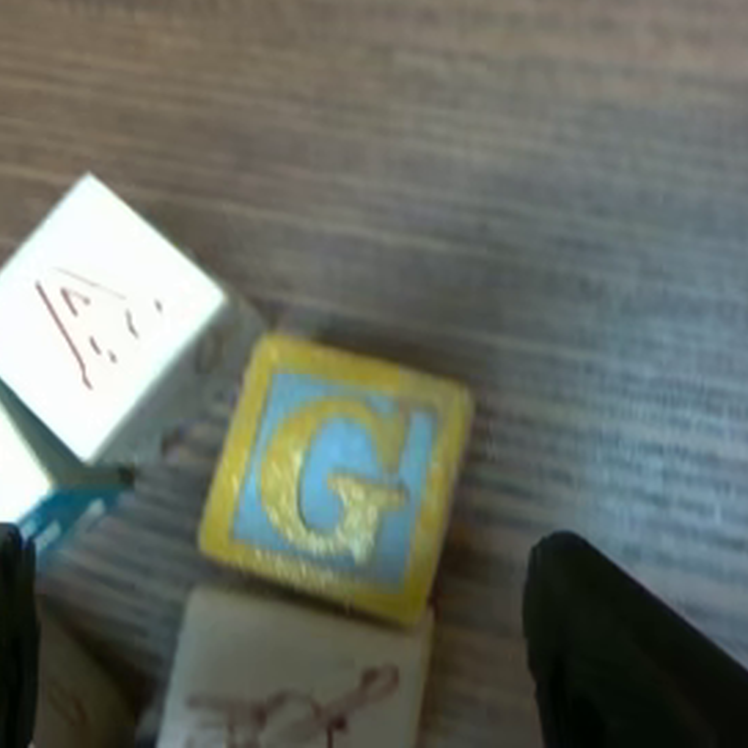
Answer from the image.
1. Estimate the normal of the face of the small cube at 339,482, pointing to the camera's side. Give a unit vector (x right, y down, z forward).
[-0.11, -0.08, -0.99]
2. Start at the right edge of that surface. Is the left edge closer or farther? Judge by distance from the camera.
Farther
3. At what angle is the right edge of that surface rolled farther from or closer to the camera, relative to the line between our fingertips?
Closer to the camera by 10 degrees
